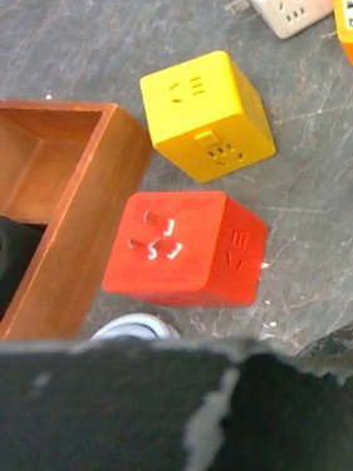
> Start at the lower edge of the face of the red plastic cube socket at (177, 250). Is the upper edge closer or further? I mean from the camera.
Further
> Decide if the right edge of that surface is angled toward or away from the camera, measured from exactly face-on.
Toward
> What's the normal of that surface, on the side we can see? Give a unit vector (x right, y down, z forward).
(-0.51, -0.31, -0.80)
